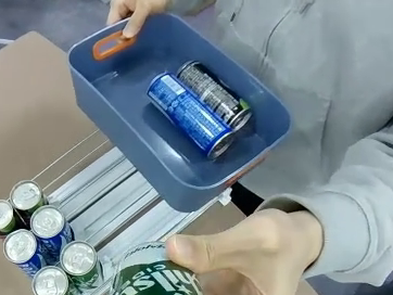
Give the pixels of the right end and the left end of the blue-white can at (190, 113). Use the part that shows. (227, 149) and (153, 79)
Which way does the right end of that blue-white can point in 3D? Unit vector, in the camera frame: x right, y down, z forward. (0.67, 0.68, -0.32)
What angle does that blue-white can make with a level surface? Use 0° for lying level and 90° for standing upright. 0 deg
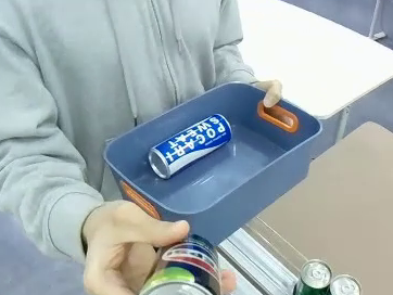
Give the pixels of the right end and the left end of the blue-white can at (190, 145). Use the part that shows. (229, 124) and (150, 166)
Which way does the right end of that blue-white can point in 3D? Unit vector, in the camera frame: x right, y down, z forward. (0.77, -0.42, 0.47)
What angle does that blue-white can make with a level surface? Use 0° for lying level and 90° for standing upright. 4 deg
